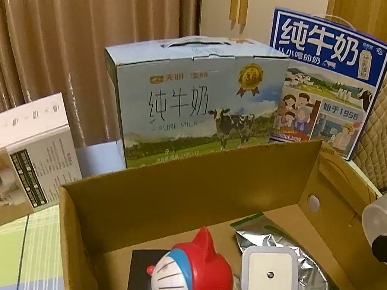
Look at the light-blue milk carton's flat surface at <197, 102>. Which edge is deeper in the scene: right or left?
right
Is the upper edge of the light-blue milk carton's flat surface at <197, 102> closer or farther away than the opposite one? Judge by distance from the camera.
closer
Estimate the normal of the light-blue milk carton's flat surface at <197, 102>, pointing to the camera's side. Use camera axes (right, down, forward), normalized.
(0.39, 0.52, -0.76)
